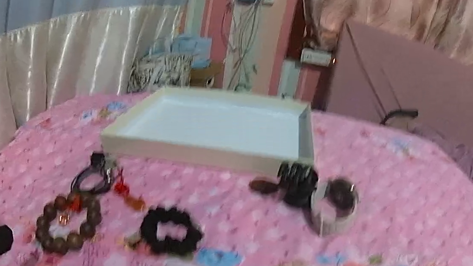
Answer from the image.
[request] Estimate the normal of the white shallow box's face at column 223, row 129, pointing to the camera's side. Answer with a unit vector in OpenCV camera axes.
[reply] x=0.07, y=-0.89, z=-0.45
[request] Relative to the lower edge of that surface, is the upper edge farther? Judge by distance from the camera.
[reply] yes
